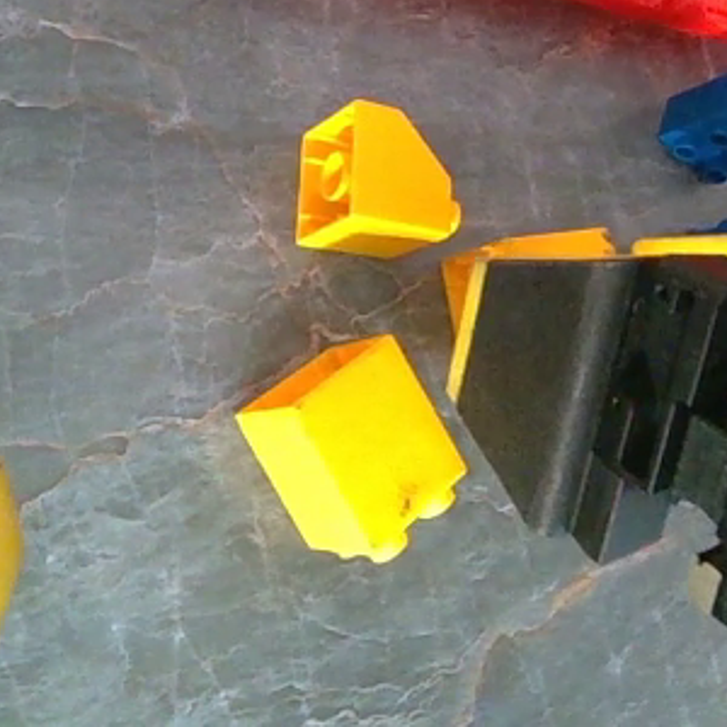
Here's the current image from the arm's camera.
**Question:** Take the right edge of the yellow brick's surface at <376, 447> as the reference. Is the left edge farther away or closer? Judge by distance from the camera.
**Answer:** Closer

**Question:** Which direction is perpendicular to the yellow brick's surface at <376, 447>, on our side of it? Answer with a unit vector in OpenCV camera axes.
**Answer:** x=0.48, y=-0.08, z=-0.88

